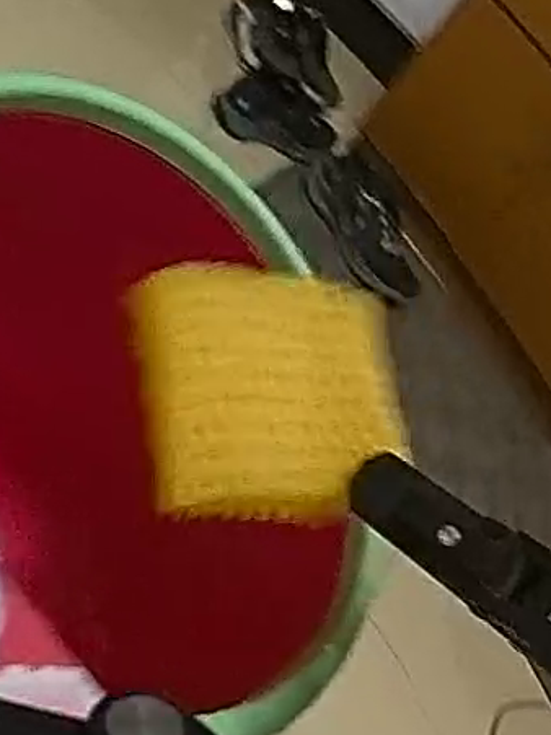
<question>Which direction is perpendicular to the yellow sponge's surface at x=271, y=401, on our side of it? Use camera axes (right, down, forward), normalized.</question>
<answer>x=0.39, y=-0.46, z=-0.80</answer>
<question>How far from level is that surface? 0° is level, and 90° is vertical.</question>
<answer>21°</answer>
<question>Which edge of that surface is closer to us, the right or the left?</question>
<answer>the left edge</answer>
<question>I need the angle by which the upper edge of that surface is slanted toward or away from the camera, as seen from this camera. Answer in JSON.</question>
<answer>{"direction": "away", "degrees": 28}</answer>
